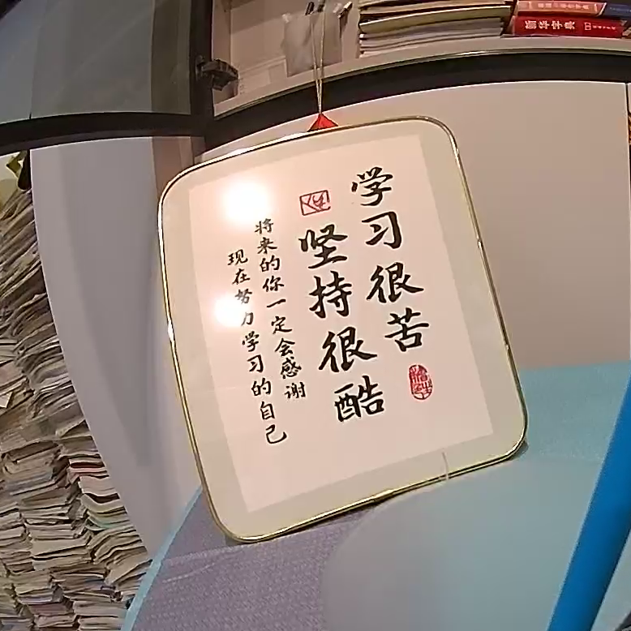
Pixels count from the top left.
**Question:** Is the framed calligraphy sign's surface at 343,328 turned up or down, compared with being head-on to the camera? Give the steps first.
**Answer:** Normal (right, down, forward): x=-0.06, y=-0.27, z=-0.96
Result: up

